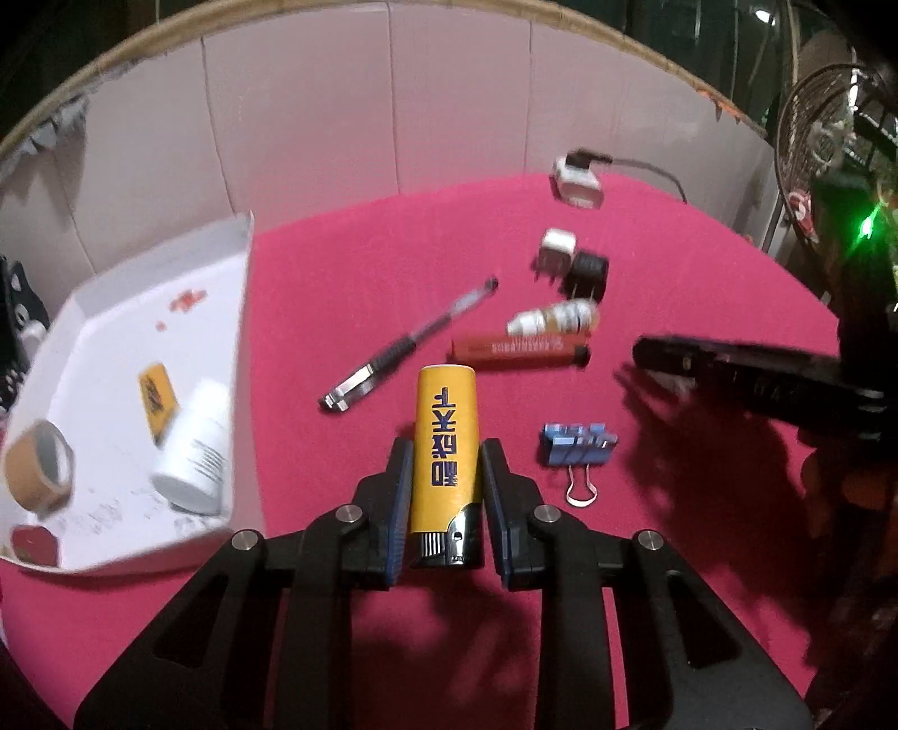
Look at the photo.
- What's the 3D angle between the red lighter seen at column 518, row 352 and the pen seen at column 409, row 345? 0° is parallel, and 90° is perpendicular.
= 47 deg
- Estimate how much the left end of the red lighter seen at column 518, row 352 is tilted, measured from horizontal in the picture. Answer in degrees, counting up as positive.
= -2
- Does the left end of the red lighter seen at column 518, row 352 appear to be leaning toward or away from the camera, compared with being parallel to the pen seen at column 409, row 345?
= away
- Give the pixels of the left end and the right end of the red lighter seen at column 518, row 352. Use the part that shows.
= column 446, row 355 and column 590, row 350
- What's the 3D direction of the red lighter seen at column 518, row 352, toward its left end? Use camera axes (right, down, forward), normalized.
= [-1.00, 0.04, -0.05]
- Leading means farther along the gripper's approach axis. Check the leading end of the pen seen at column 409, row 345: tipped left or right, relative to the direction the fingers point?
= right
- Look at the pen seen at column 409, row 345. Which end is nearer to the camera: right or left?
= the left end
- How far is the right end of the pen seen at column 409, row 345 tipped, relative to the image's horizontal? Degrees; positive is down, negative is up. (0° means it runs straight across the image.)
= -38
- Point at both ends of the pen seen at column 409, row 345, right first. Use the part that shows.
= column 497, row 279 and column 324, row 412
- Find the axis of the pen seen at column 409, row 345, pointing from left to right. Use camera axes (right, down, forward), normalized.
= [0.63, -0.56, 0.54]
